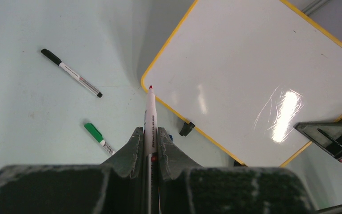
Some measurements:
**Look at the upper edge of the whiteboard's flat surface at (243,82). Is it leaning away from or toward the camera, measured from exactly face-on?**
toward

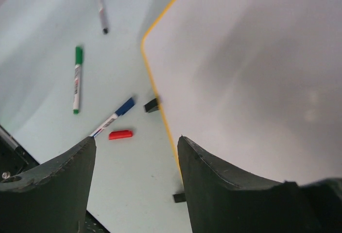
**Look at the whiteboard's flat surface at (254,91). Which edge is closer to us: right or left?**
right

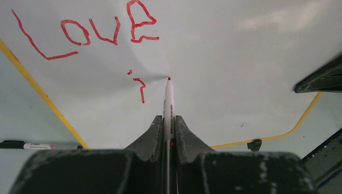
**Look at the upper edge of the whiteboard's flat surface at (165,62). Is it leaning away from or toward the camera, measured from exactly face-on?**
toward

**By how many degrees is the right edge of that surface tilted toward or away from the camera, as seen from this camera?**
away by 3 degrees

